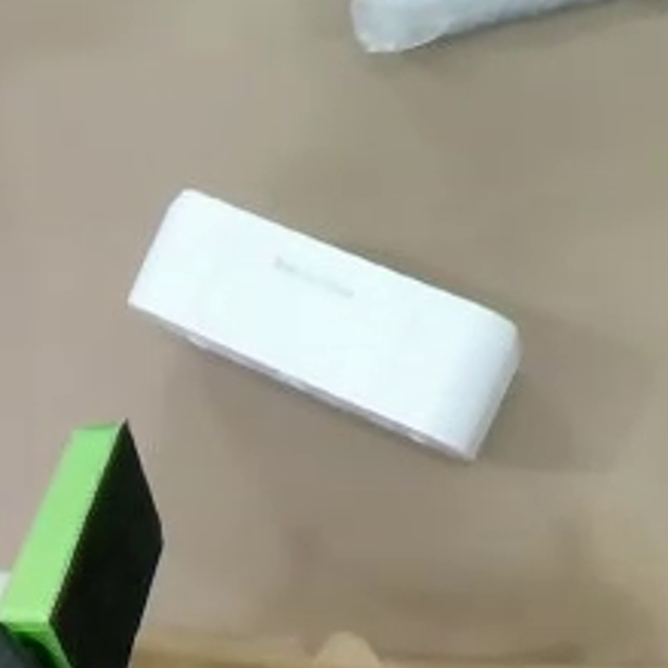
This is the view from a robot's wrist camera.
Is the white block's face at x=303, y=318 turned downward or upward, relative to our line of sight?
Up.
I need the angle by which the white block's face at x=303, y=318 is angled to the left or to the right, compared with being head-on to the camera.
12° left.
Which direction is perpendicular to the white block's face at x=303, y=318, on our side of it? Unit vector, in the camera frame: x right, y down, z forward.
(-0.18, -0.23, -0.96)
